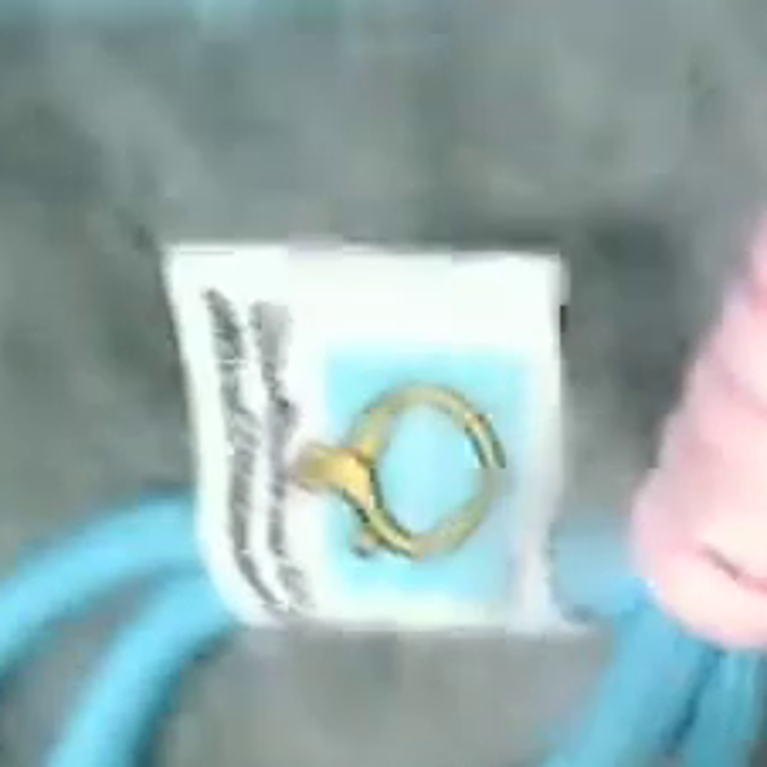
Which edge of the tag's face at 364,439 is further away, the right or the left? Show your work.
Normal (right, down, forward): [-0.23, 0.20, -0.95]
Result: The left edge
